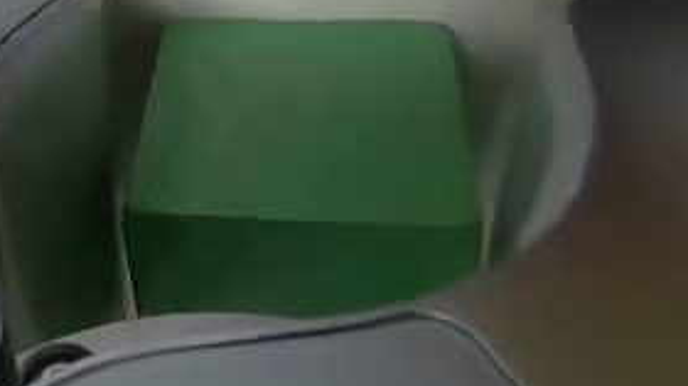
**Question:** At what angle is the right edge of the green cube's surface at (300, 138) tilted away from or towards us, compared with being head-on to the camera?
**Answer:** 3° away

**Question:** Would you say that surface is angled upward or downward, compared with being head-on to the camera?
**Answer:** up

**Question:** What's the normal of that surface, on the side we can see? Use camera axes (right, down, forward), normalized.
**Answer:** (0.07, -0.66, -0.75)

